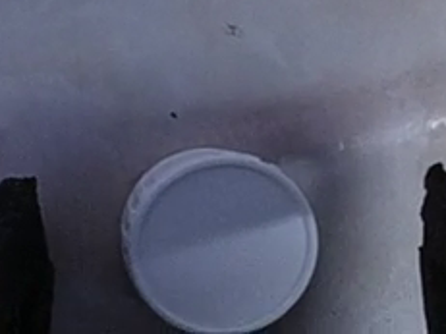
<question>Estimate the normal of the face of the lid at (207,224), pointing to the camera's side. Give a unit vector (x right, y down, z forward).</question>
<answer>(0.20, 0.00, -0.98)</answer>
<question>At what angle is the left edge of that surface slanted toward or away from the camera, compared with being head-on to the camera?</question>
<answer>toward by 10°</answer>
